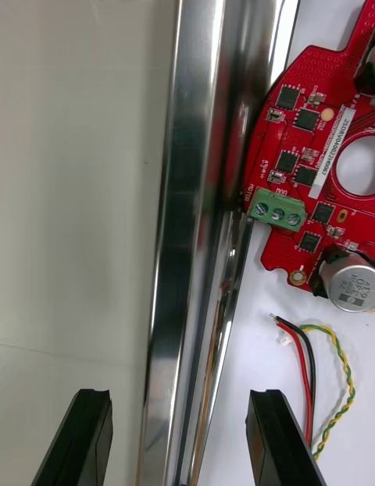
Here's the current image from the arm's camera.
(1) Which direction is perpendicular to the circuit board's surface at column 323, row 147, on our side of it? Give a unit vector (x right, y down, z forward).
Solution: x=-0.17, y=0.27, z=-0.95
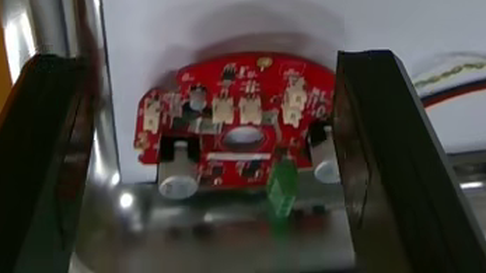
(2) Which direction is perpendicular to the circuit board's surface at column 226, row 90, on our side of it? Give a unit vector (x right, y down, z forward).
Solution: x=0.11, y=0.85, z=-0.52
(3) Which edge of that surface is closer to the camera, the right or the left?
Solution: Left.
